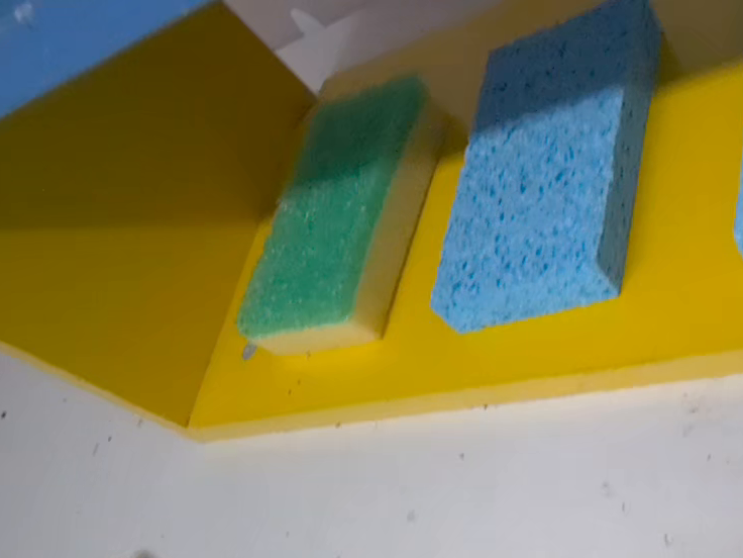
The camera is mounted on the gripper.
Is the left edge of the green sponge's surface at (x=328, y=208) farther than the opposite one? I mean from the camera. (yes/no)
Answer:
Yes.
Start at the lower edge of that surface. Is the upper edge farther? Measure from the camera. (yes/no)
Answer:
Yes.
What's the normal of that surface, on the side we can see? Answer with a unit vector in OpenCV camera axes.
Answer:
(-0.71, -0.54, -0.45)
